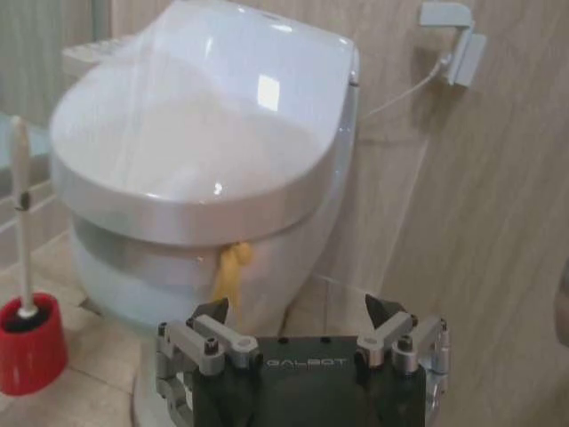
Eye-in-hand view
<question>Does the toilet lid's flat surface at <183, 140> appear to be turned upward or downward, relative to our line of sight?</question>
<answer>up</answer>
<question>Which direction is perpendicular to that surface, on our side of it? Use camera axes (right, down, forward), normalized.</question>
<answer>x=0.16, y=-0.77, z=-0.62</answer>
